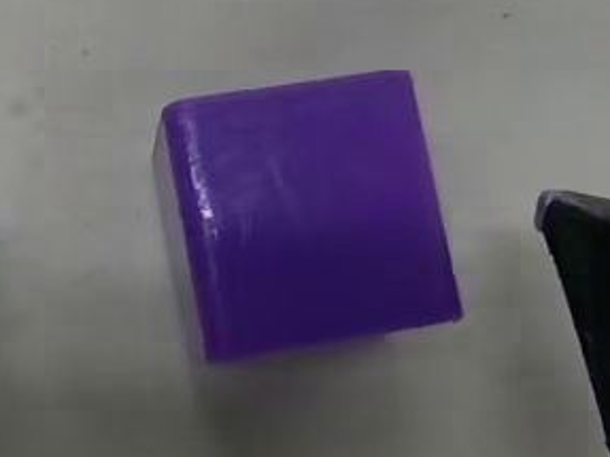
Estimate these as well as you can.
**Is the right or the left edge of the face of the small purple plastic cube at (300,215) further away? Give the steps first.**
Normal (right, down, forward): x=0.17, y=-0.16, z=-0.97
Result: The right edge.

